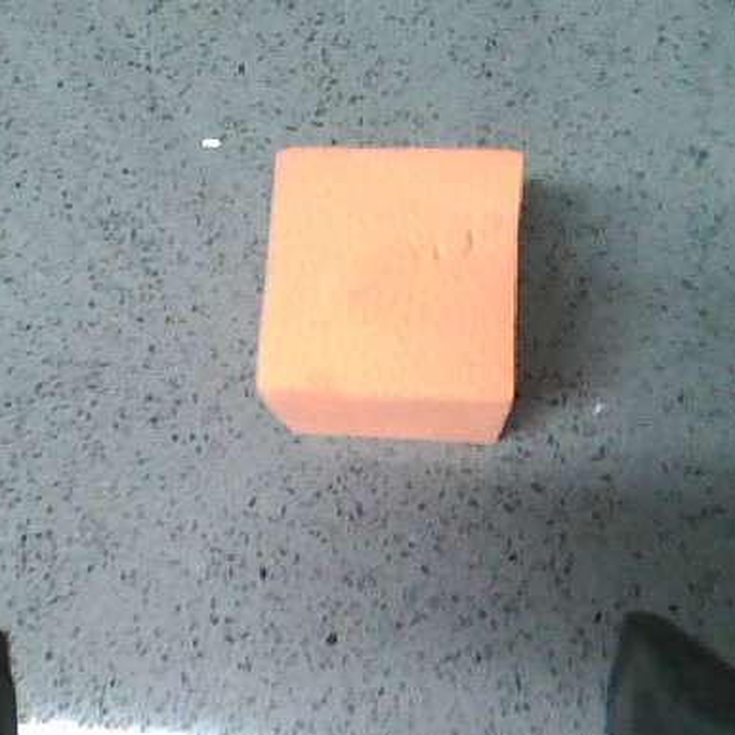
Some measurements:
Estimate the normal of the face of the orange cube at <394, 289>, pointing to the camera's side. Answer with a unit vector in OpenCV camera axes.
[-0.05, -0.22, -0.97]

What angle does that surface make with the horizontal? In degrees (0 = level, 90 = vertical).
0 degrees.

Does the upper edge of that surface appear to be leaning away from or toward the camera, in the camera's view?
Away.

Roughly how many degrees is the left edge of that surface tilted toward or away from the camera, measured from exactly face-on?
2 degrees away.

